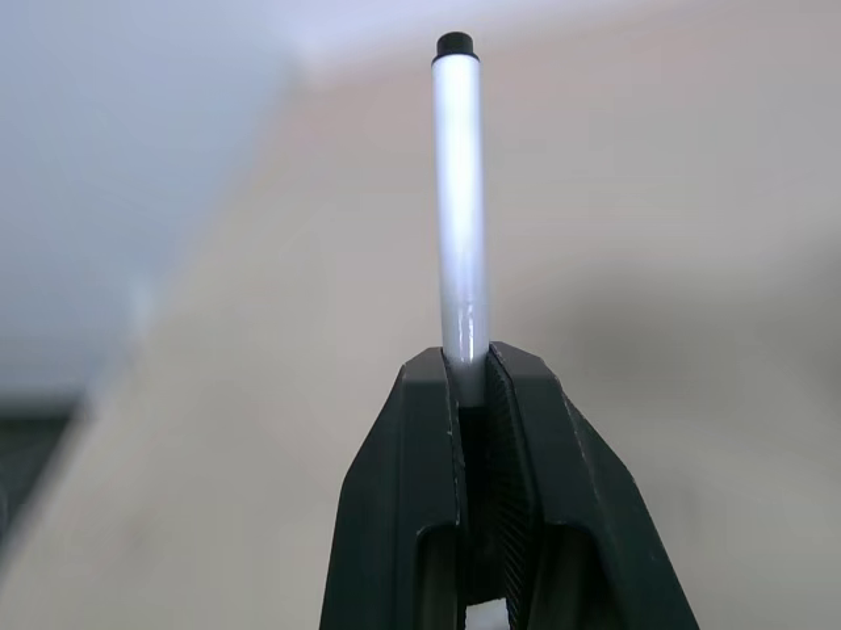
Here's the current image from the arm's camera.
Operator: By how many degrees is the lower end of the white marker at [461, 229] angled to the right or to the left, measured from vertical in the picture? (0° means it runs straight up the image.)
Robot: right by 2 degrees
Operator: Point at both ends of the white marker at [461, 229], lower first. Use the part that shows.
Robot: [468, 406] and [453, 33]
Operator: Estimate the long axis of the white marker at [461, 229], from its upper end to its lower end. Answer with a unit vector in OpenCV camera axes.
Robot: (0.04, 1.00, -0.06)
